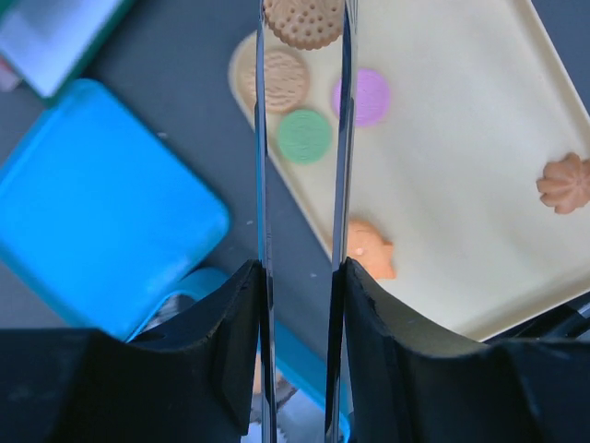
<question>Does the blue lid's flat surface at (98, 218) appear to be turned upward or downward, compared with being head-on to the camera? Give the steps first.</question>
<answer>Normal (right, down, forward): (-0.12, 0.15, -0.98)
Result: downward</answer>
